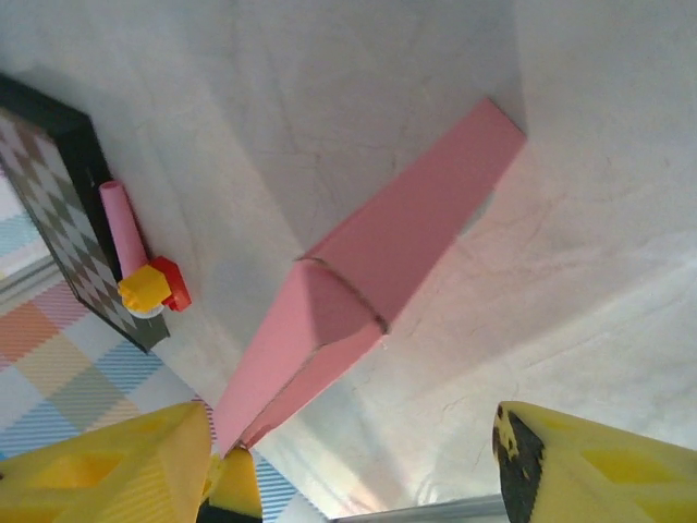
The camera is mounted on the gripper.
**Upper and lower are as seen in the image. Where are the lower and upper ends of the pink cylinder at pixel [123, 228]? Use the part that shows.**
[137, 274] and [108, 181]

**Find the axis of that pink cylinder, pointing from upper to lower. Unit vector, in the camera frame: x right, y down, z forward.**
[-0.02, 0.83, 0.56]

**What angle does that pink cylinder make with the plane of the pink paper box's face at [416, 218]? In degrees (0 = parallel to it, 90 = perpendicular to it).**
57 degrees

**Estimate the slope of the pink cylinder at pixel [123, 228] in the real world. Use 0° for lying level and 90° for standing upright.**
6 degrees

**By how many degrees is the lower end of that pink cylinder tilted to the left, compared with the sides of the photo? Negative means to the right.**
-17

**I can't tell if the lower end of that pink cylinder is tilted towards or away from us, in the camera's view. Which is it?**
away

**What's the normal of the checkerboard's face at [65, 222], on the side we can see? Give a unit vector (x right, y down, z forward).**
[-0.55, 0.55, -0.63]

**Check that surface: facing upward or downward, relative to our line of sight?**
down

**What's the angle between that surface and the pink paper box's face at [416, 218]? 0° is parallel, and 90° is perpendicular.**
89 degrees

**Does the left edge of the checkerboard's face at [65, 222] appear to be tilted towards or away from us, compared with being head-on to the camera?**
away

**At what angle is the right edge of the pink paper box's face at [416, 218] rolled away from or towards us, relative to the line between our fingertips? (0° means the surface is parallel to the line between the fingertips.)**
24 degrees away

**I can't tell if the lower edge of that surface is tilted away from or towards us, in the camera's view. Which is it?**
towards

